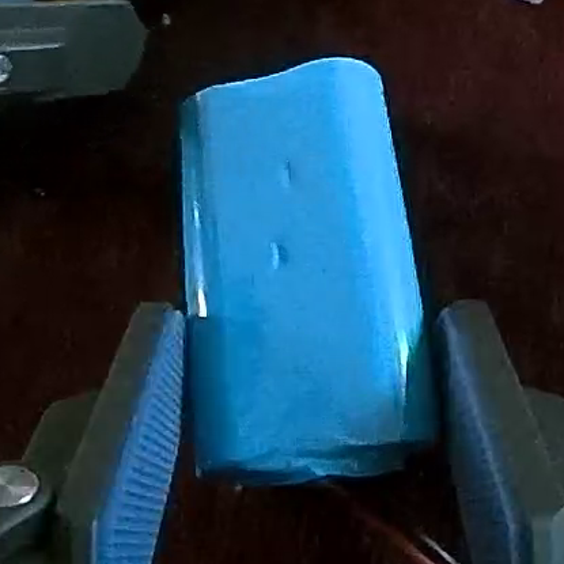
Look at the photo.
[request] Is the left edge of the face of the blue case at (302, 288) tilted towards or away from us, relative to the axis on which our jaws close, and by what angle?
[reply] 12 deg away from us
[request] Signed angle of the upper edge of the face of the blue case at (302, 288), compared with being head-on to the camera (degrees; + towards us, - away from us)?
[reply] -19
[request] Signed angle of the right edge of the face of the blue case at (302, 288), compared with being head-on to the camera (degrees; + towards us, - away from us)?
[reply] 13
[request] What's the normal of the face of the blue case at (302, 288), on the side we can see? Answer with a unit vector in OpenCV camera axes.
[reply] x=-0.24, y=-0.33, z=-0.91
